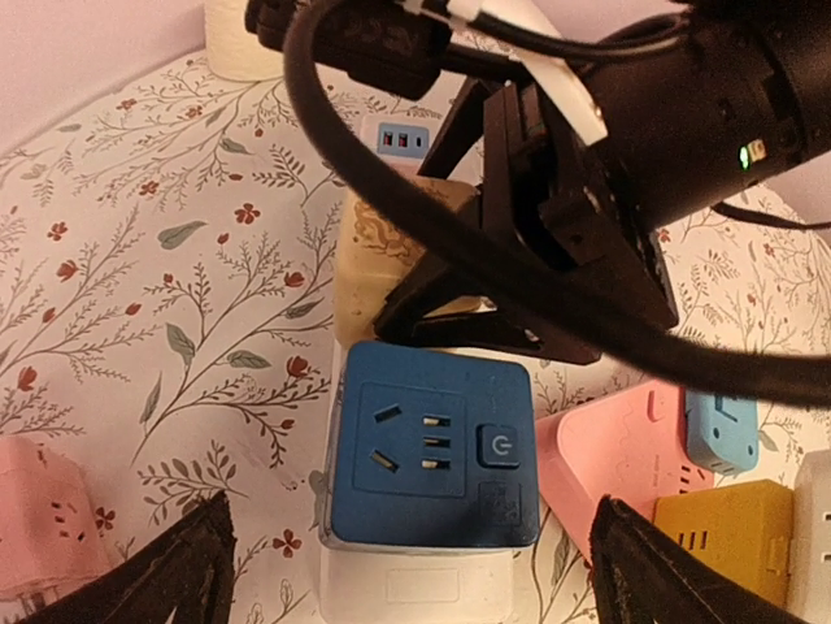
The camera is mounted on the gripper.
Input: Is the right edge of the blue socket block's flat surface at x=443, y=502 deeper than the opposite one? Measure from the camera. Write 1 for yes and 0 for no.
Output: 1
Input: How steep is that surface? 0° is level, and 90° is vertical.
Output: 2°
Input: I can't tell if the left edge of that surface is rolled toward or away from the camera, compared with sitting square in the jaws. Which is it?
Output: toward
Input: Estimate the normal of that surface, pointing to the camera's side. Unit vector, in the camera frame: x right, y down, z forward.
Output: (0.20, -0.49, -0.85)
